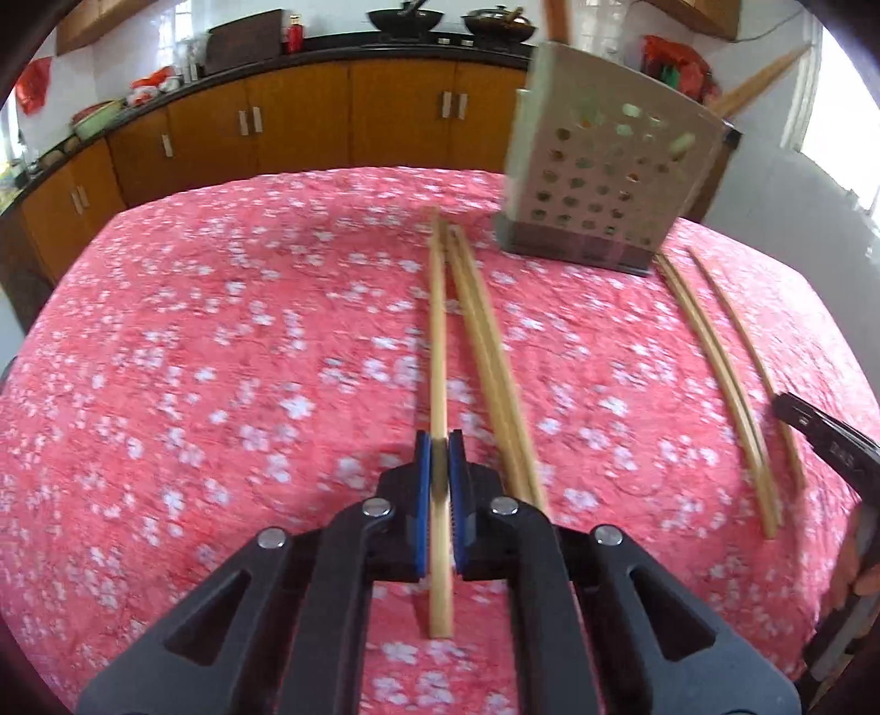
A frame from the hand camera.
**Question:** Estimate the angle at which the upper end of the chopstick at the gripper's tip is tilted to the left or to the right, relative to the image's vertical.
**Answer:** Left by 1°.

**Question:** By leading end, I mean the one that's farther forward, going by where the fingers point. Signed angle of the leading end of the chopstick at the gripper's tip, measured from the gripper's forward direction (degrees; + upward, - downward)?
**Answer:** 37

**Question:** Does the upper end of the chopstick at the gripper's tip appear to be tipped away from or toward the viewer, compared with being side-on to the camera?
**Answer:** Away.

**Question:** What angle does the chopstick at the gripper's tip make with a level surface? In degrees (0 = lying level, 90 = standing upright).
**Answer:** 1°.

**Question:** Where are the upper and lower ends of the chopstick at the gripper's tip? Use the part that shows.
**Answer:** x=435, y=210 and x=441, y=637

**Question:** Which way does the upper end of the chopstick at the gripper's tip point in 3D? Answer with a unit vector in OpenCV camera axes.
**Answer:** (-0.01, -0.79, 0.61)

